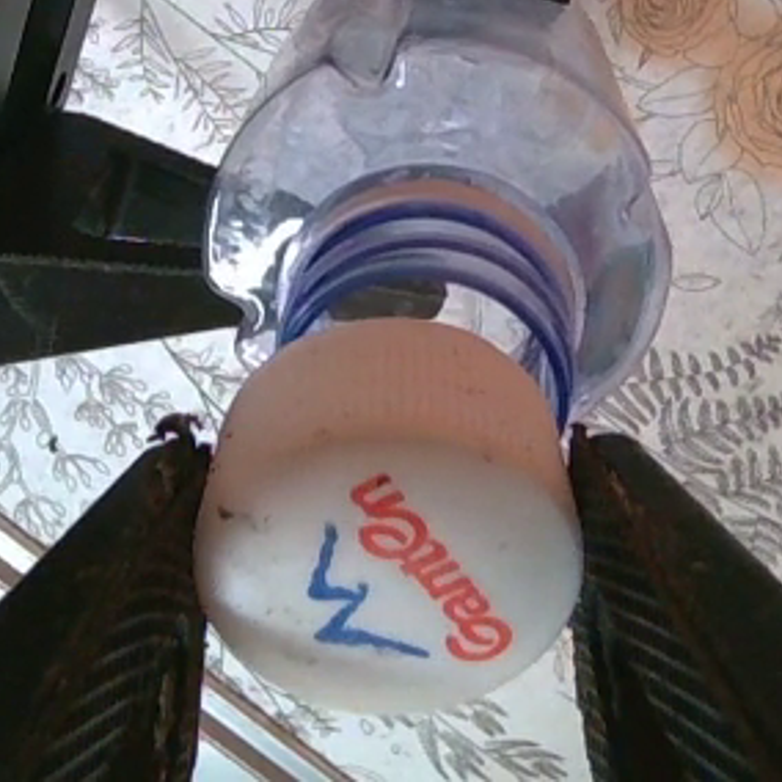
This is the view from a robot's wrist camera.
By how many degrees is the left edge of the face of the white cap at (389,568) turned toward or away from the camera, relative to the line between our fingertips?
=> 3° toward
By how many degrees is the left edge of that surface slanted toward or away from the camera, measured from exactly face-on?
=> 4° toward
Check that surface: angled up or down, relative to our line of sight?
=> Down
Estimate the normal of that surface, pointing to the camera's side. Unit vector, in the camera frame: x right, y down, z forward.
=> x=0.06, y=0.52, z=-0.85
